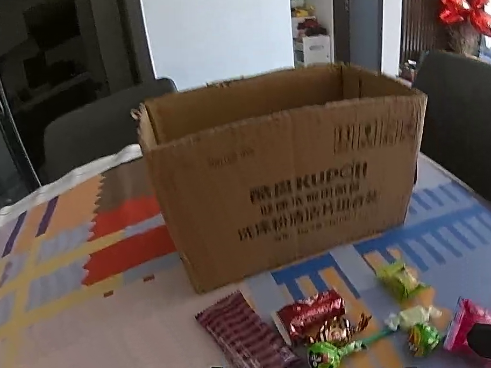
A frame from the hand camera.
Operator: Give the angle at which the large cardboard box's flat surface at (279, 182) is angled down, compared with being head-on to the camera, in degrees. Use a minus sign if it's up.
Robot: 31
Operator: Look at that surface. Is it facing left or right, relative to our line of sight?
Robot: right
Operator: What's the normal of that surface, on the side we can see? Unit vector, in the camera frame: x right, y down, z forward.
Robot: (0.26, 0.48, -0.84)
